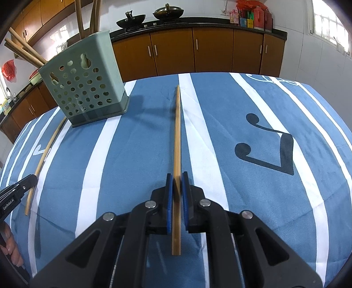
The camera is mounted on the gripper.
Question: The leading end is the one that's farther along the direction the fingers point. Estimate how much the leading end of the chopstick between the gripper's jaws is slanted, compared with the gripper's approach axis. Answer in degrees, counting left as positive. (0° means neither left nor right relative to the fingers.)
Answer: -1

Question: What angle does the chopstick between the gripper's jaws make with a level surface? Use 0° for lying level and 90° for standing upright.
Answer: 2 deg.

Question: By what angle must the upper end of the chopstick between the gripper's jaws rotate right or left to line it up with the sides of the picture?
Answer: Turn it 1 deg left.

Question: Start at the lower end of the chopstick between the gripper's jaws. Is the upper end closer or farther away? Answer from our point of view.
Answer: Farther away.

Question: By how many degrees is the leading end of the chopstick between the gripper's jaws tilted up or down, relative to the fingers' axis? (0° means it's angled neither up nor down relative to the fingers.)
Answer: 34 deg up.

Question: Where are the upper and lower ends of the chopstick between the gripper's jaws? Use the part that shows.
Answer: column 178, row 85 and column 176, row 255

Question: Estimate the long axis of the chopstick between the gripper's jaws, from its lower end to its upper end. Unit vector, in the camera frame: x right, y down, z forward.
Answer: x=0.01, y=-0.75, z=0.66

